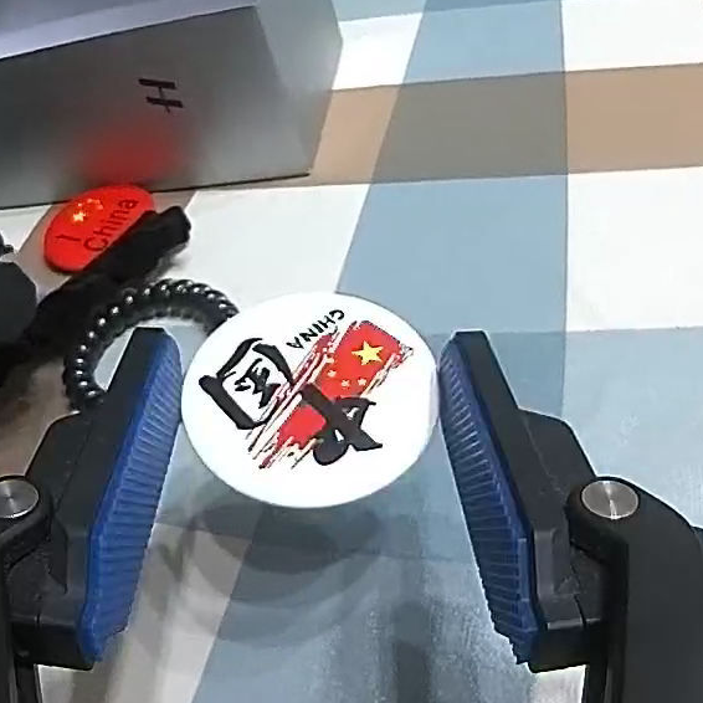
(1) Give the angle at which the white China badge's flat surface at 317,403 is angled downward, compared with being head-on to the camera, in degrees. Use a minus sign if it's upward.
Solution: -28
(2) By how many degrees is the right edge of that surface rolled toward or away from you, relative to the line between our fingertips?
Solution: toward me by 3 degrees
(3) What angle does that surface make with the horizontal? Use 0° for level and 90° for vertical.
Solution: 16 degrees
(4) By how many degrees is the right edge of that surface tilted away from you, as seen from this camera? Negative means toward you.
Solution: -2
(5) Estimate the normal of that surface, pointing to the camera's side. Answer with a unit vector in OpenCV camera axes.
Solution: x=0.00, y=-0.53, z=-0.85
